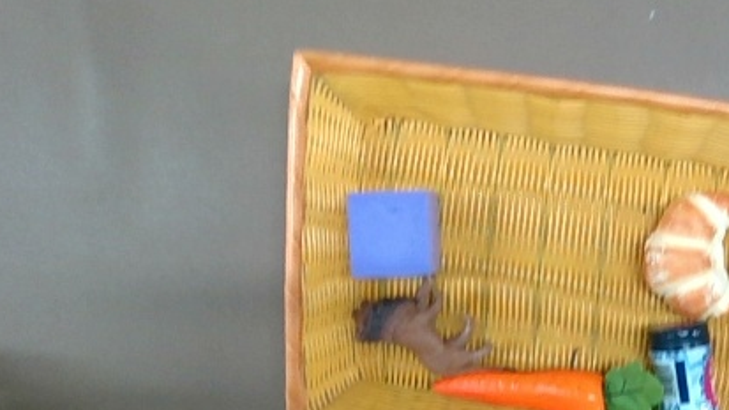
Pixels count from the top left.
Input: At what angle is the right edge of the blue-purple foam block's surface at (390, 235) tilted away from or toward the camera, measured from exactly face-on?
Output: Toward by 14 deg
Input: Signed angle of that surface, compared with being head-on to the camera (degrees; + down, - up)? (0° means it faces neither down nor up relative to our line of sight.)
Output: 0
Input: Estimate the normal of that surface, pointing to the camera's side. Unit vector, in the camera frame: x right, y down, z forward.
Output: (-0.28, -0.04, -0.96)
